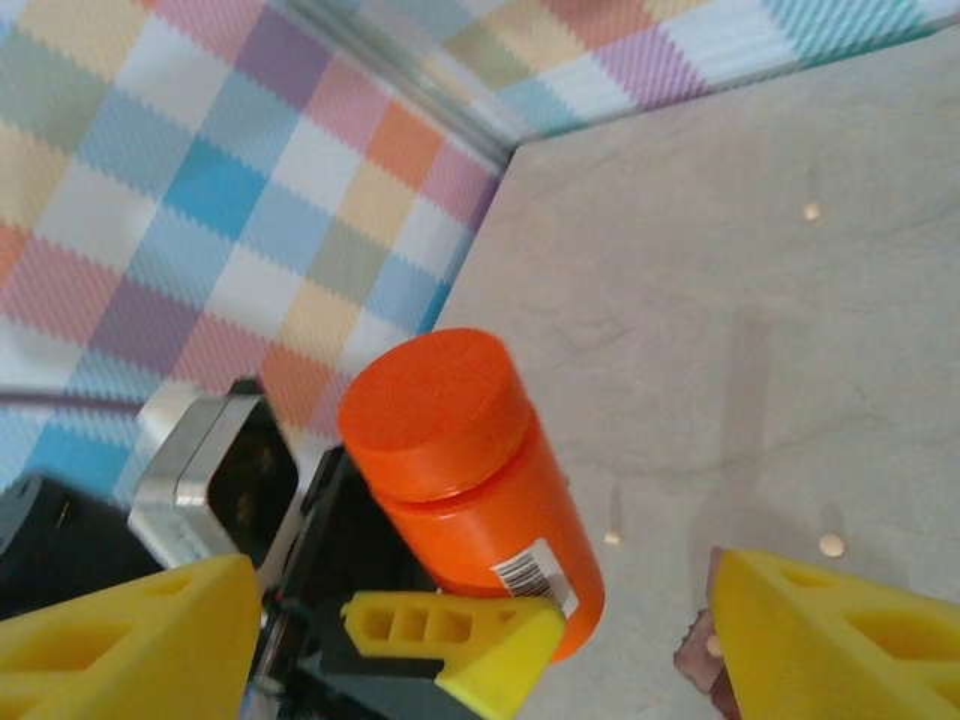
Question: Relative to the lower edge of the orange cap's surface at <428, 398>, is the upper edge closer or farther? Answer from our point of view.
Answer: Farther.

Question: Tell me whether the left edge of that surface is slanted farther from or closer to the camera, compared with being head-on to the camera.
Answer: Farther from the camera.

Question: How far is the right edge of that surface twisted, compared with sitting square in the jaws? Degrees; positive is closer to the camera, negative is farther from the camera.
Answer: 17

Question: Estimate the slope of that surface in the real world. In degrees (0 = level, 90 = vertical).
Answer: 33 deg.

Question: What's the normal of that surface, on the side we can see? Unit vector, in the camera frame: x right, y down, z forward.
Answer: [-0.30, -0.75, -0.59]

